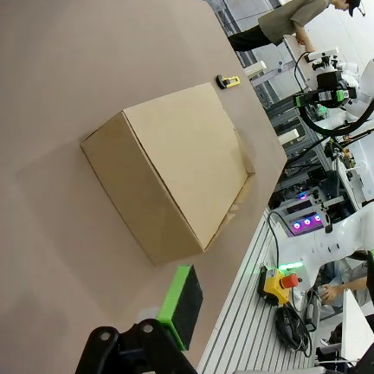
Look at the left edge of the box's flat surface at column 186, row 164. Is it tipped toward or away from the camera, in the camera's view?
Toward.
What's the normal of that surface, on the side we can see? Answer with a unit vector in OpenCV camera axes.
[0.76, -0.32, -0.57]
